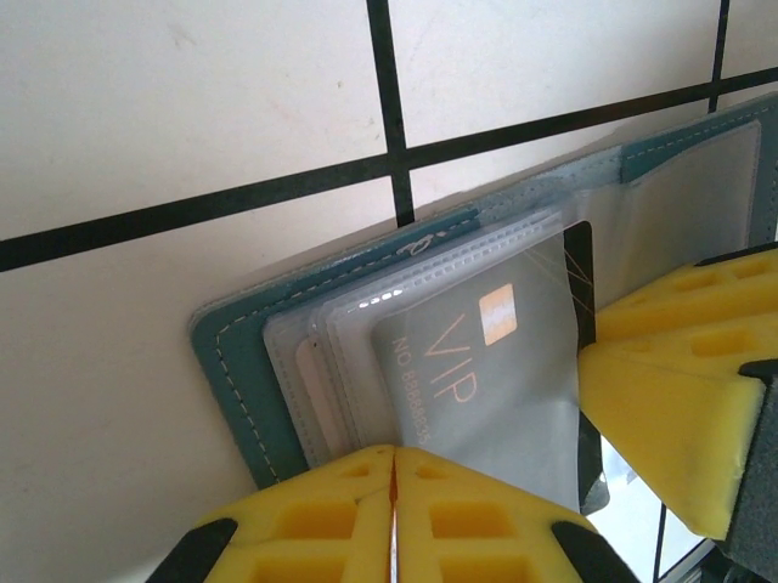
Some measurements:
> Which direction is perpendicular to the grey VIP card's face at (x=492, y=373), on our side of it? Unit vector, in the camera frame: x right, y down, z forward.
[0.49, 0.22, -0.84]
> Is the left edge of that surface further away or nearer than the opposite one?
nearer
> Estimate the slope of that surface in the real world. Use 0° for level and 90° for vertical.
3°
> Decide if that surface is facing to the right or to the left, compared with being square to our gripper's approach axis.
right
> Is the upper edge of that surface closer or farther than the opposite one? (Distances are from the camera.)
closer
